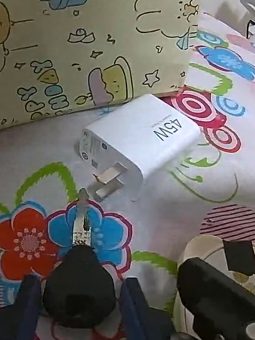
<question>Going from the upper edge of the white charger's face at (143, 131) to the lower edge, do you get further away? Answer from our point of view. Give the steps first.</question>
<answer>Normal (right, down, forward): [0.15, -0.64, -0.75]
Result: no</answer>
